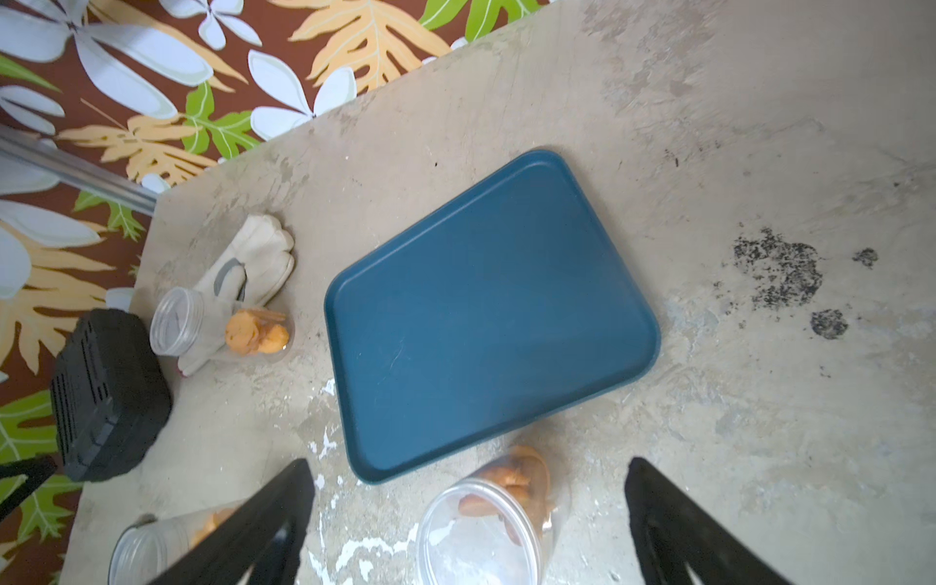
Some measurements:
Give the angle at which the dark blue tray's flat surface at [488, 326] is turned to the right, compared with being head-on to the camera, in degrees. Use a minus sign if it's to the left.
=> -21
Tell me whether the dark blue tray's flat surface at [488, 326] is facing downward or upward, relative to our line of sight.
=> up
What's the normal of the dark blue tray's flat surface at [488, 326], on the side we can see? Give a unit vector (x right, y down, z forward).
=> x=-0.41, y=-0.25, z=-0.88
